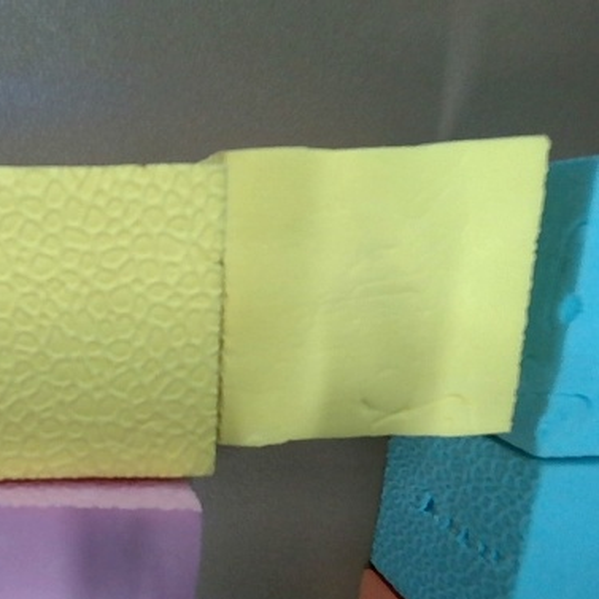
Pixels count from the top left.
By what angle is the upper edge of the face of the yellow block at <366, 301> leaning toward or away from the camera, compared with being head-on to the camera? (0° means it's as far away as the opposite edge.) 8° toward
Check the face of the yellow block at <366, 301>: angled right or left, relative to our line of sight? right
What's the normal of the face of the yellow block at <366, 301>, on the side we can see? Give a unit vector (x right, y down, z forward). [0.35, 0.12, -0.93]
